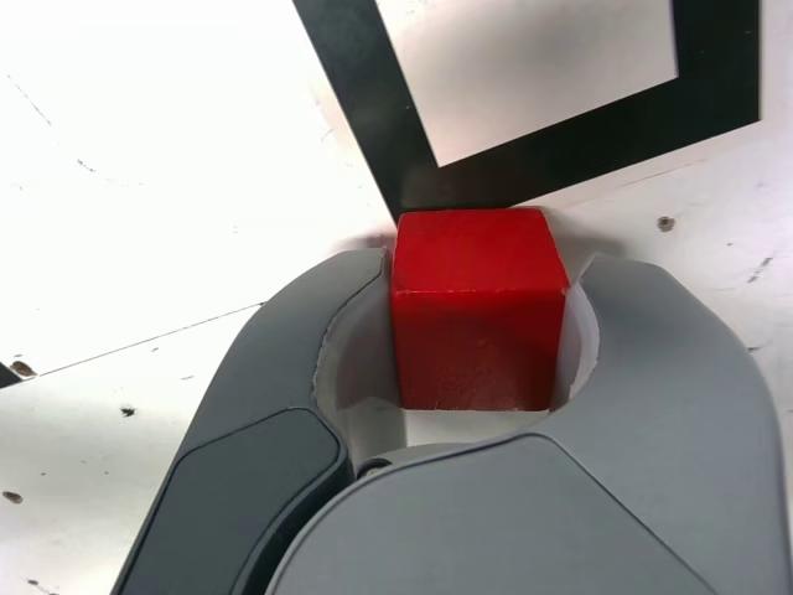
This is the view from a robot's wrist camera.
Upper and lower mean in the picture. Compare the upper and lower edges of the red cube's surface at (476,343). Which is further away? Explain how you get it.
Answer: Normal (right, down, forward): (-0.06, 0.51, -0.86)
Result: The lower edge
